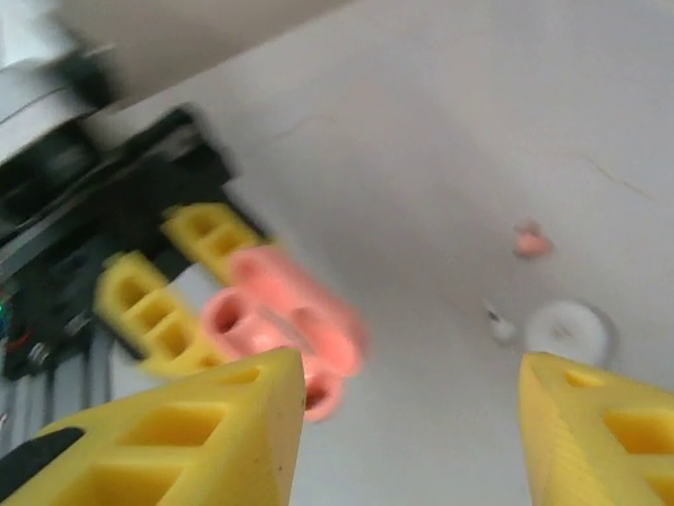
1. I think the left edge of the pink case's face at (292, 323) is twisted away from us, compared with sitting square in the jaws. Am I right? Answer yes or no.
yes
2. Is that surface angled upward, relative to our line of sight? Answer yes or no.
no
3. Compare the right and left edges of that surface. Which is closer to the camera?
right
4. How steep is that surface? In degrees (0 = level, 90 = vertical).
54°
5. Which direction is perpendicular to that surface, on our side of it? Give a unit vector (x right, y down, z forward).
x=-0.56, y=0.32, z=-0.76
